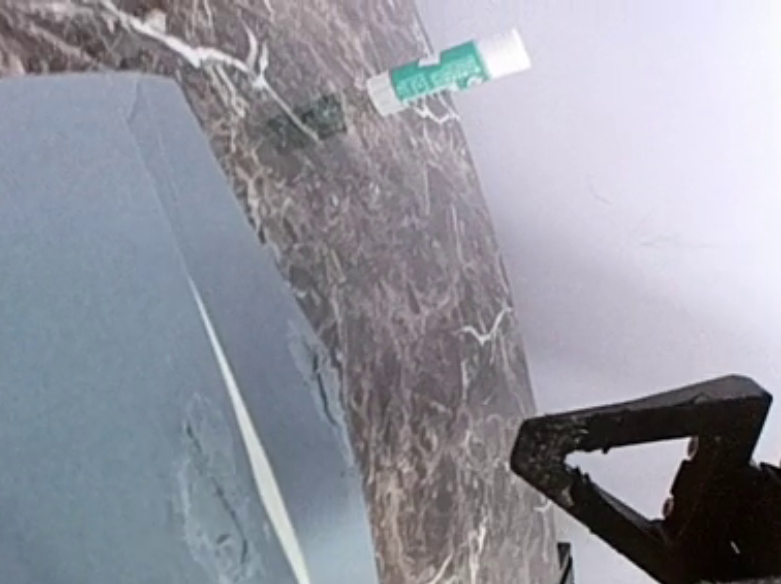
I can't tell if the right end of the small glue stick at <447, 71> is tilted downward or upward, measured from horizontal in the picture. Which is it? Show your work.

Ends: right <524, 47>; left <371, 97>
Result: Upward.

